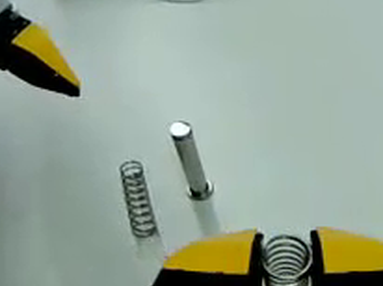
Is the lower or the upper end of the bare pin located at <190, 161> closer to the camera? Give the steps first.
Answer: Ends: lower <203, 200>; upper <177, 122>
Axis, upper to lower (right, down, forward): (0.19, 0.65, 0.73)
Result: the upper end
